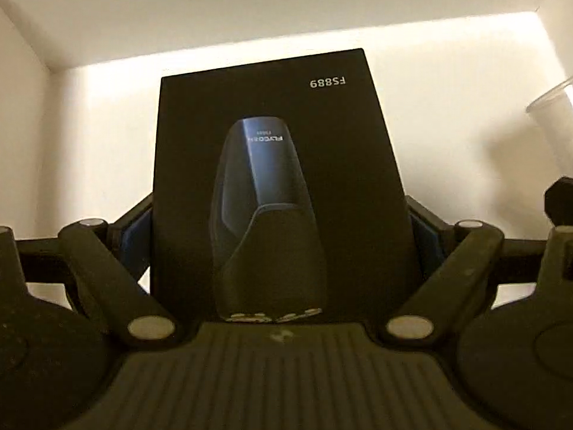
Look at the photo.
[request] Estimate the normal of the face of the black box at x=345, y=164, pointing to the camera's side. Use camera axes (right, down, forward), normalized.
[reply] x=-0.09, y=-0.32, z=-0.94
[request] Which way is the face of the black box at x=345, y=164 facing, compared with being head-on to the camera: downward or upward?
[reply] Upward
